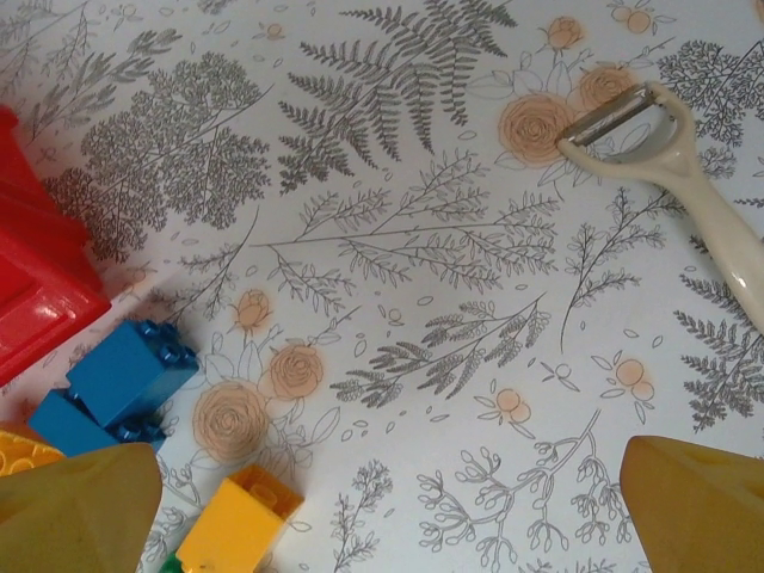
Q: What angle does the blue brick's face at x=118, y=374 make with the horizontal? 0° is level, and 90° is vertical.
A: 1 deg
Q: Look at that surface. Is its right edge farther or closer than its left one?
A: closer
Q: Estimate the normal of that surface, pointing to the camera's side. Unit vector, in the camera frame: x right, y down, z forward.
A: x=-0.11, y=-0.18, z=-0.98
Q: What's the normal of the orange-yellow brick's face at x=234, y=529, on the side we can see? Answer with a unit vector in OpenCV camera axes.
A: x=-0.12, y=-0.17, z=-0.98
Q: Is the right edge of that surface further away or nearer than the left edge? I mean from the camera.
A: nearer
